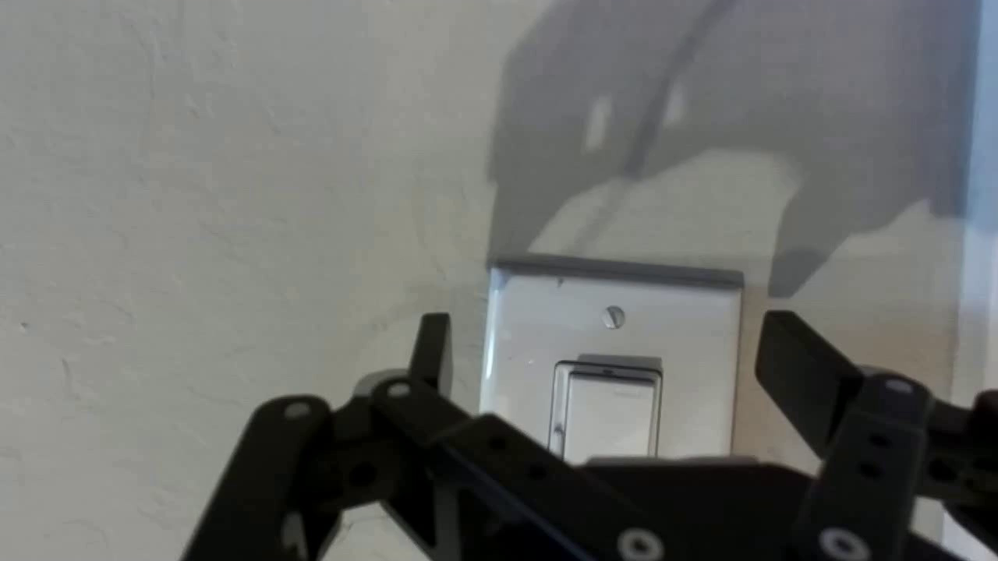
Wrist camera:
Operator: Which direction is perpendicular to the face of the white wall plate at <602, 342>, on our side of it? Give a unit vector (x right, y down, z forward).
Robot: [-0.07, -0.02, -1.00]
